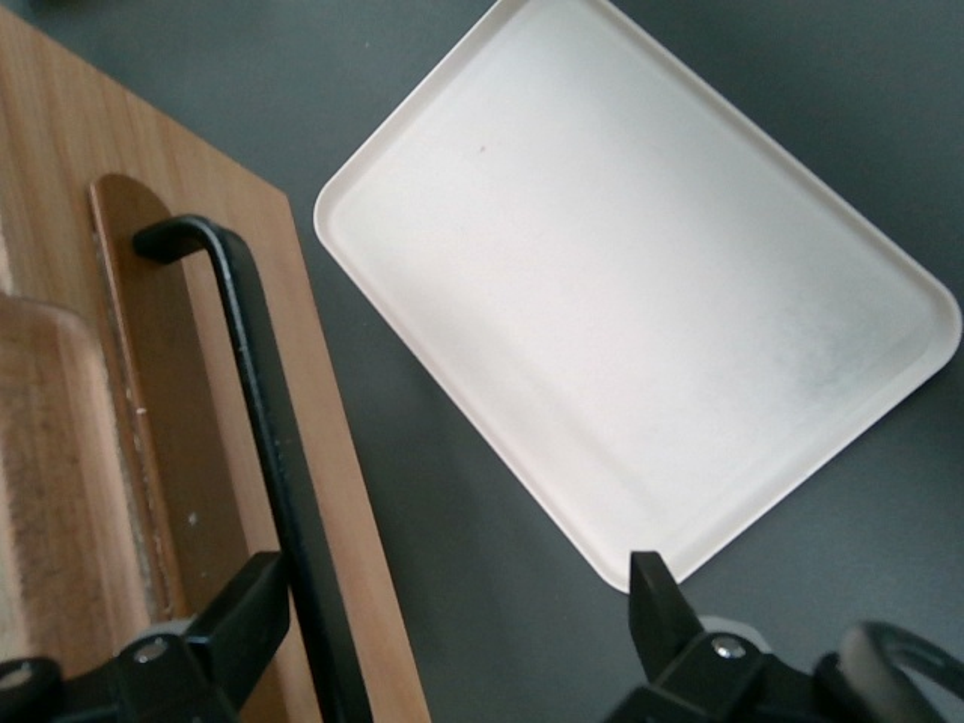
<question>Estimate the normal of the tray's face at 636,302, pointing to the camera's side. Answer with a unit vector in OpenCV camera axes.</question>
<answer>[-0.28, -0.07, -0.96]</answer>
